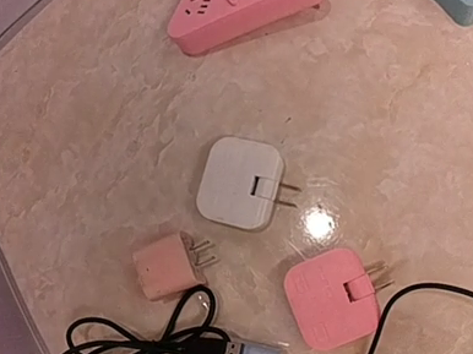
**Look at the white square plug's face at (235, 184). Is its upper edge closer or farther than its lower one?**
Farther.

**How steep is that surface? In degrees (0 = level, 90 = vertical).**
1°.

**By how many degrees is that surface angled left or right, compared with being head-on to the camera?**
15° left.

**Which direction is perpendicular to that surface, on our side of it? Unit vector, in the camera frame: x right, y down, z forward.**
[-0.26, -0.21, -0.94]

